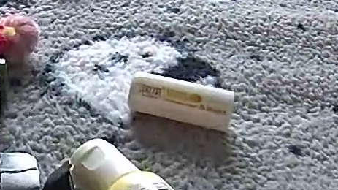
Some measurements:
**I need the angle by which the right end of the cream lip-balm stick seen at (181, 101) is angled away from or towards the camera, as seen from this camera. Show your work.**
Ends: right (233, 113); left (128, 91)
Axis, left to right (right, down, forward): x=0.98, y=0.19, z=0.02
Result: Away from the camera by 3°.

